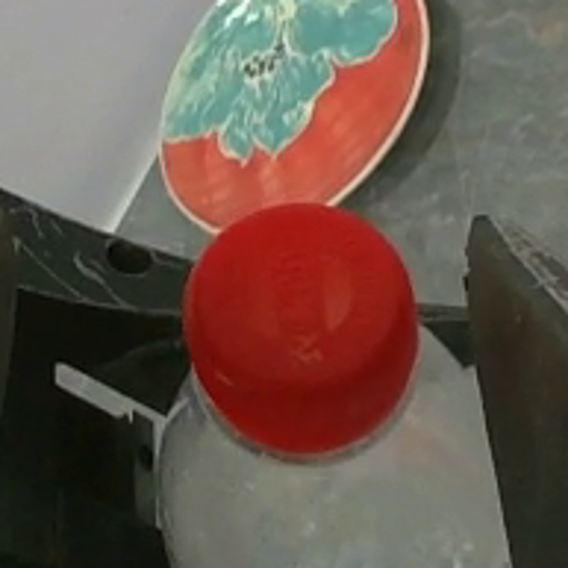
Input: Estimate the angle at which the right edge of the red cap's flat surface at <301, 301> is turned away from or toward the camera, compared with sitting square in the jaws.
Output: 1° toward the camera
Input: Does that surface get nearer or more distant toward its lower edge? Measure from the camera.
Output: Nearer
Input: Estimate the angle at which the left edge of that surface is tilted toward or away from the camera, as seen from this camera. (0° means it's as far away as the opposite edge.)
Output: 1° toward the camera
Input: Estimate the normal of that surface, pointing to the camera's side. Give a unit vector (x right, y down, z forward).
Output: x=0.00, y=-0.42, z=-0.91
